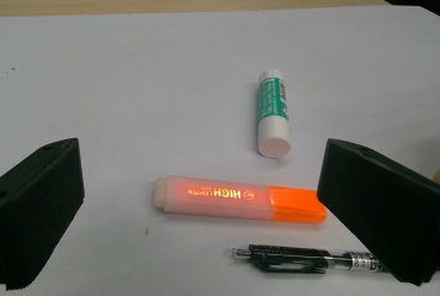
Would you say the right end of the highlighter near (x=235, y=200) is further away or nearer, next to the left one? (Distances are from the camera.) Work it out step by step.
Ends: right (x=326, y=209); left (x=154, y=191)
Axis, left to right (right, down, forward): x=0.96, y=0.12, z=0.24
Result: further away
